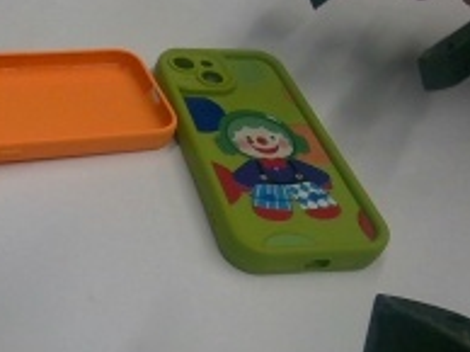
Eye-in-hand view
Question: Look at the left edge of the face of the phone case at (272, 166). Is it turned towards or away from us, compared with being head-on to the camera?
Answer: towards us

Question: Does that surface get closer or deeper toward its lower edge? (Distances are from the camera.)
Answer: closer

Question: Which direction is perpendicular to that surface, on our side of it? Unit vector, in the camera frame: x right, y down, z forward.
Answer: x=0.33, y=-0.71, z=-0.62

